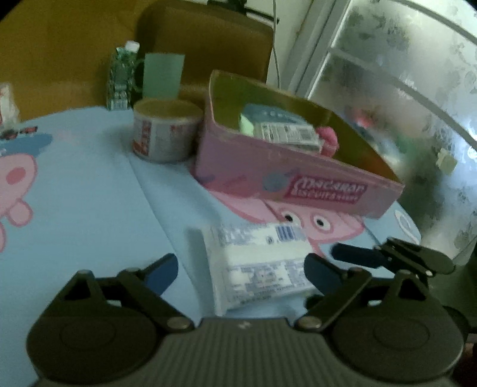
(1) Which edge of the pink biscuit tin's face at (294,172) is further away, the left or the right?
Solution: Right.
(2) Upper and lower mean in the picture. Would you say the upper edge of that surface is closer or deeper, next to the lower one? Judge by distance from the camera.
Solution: Closer.
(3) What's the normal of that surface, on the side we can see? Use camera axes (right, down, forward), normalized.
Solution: (0.10, 0.65, -0.76)
